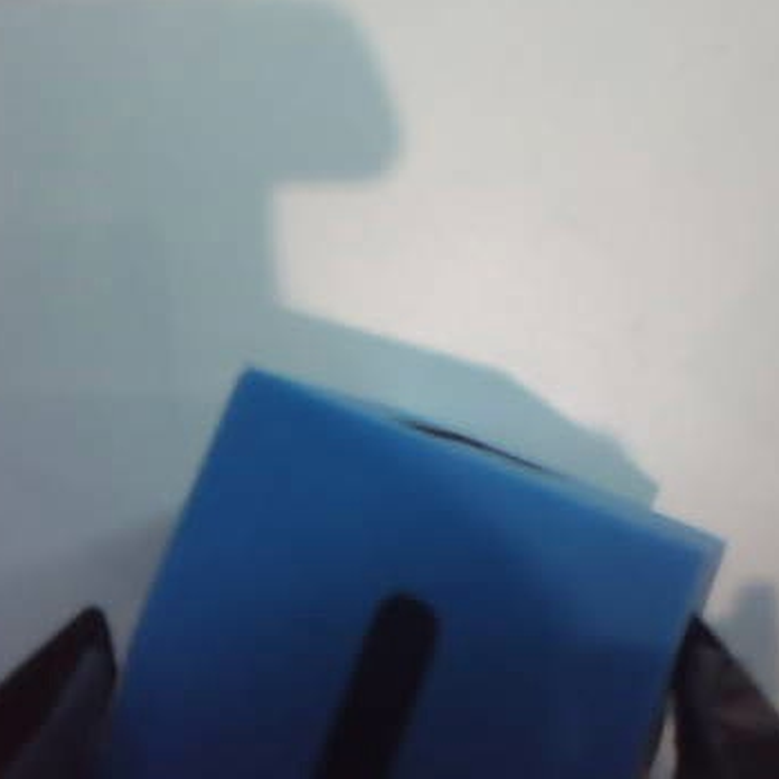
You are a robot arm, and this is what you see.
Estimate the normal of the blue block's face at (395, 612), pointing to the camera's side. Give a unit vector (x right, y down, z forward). [-0.24, -0.10, -0.97]
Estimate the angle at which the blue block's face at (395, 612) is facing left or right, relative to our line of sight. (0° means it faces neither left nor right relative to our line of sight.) 13° left
